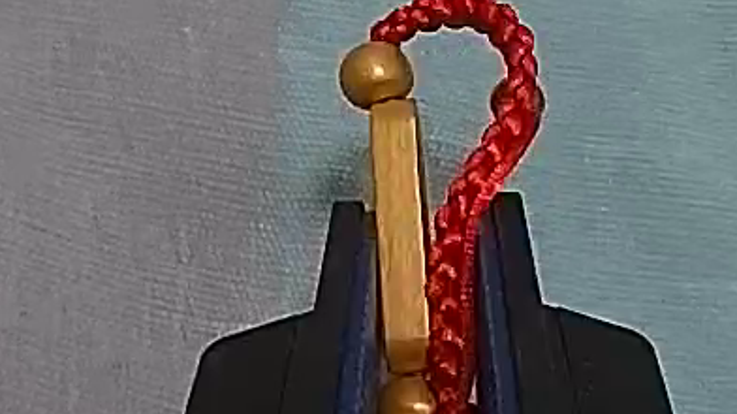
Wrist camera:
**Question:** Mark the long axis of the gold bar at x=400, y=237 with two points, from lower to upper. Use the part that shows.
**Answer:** x=408, y=374 and x=392, y=99

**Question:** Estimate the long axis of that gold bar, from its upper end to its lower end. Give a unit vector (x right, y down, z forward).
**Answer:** (0.03, 0.85, -0.52)

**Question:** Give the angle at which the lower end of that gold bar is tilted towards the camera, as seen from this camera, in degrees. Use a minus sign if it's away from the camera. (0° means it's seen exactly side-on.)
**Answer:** 30

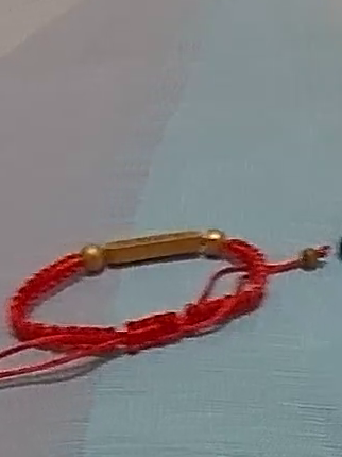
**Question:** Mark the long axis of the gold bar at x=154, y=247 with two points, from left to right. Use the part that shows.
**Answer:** x=103, y=255 and x=205, y=240

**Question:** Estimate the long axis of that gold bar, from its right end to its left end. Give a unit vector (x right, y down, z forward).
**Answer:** (-0.97, 0.13, -0.20)

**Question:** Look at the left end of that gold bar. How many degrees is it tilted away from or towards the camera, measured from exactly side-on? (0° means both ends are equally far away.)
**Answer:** Towards the camera by 10°.

